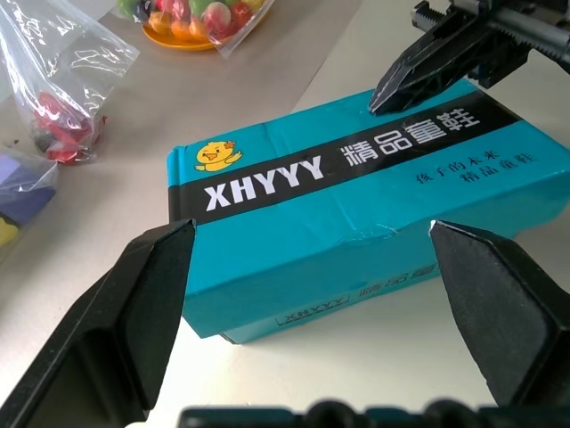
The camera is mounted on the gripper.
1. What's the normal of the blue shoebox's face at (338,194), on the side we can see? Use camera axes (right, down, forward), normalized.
x=-0.19, y=-0.62, z=-0.76
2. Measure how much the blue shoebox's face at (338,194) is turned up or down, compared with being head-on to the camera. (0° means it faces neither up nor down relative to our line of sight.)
42 degrees up.
